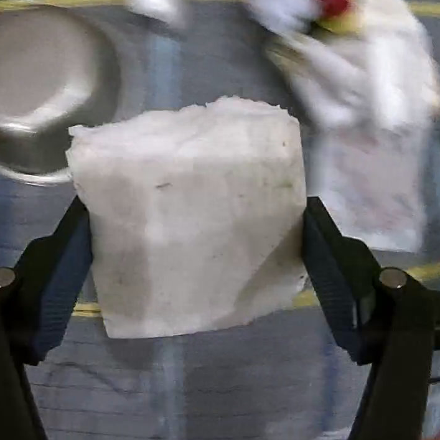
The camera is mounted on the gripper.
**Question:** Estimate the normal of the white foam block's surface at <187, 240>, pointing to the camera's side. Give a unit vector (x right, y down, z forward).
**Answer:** [0.16, 0.33, -0.93]

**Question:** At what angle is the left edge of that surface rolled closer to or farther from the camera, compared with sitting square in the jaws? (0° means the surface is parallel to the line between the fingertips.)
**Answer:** Closer by 5°.

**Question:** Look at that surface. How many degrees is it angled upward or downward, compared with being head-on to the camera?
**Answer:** Down by 23°.

